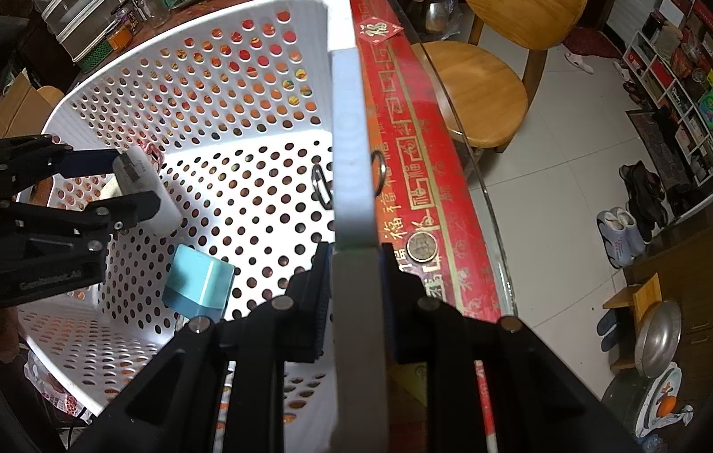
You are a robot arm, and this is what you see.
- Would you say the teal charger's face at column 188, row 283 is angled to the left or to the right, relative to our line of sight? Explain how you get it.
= Normal (right, down, forward): (-0.19, -0.15, -0.97)
Result: To the left
